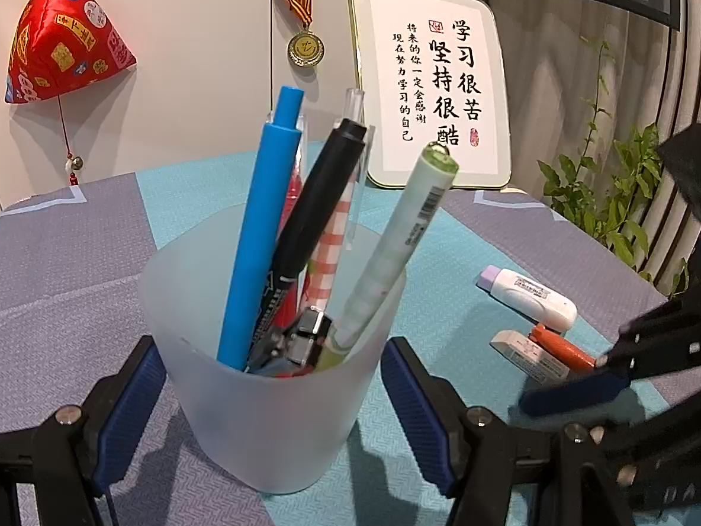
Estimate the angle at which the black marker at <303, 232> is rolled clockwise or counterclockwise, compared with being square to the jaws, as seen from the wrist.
clockwise by 24°
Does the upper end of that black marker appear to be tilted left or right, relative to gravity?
right
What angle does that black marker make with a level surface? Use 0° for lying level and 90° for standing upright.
62°
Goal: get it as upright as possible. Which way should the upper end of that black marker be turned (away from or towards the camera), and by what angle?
turn it towards the camera by 17°
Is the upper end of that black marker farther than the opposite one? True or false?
false
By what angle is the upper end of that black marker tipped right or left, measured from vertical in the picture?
right by 27°
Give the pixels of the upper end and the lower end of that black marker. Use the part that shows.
<357, 122> and <247, 341>
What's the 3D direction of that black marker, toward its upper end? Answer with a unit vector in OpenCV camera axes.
x=0.47, y=-0.84, z=-0.26
